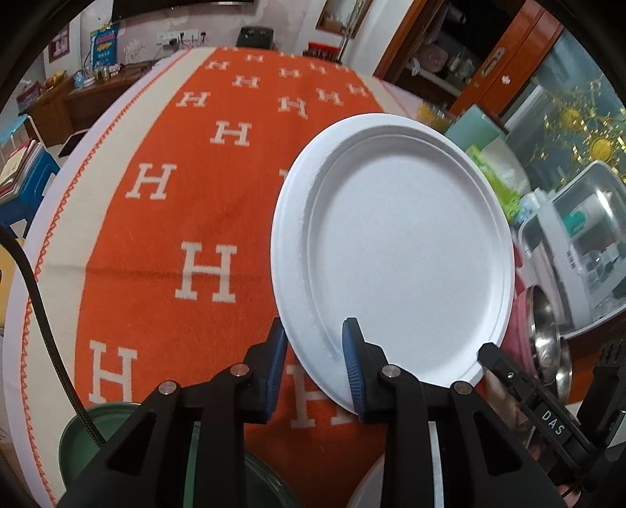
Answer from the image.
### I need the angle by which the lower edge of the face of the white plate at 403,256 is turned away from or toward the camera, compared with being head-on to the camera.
toward by 17 degrees

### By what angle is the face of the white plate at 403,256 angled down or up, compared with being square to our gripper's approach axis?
up by 28 degrees

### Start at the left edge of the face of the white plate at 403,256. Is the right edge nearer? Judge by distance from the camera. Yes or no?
no

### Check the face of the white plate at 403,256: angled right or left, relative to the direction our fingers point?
right

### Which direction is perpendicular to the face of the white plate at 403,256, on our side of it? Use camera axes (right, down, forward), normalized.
(0.26, -0.25, -0.93)

